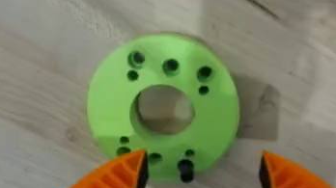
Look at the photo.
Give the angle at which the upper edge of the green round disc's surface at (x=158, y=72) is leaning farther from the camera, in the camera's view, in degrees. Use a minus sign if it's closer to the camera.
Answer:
-12
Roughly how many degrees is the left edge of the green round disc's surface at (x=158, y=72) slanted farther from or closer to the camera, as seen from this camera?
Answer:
3° farther from the camera
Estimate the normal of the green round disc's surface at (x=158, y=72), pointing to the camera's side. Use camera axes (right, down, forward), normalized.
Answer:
(-0.02, 0.26, -0.97)
